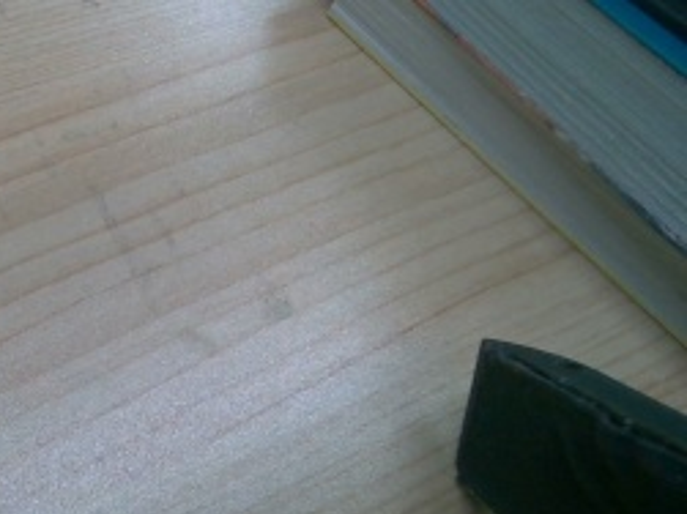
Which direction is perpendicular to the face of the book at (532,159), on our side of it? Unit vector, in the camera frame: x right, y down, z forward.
[-0.77, 0.44, -0.46]
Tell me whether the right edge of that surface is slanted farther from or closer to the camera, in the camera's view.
Closer to the camera.
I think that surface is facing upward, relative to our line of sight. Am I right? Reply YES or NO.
NO
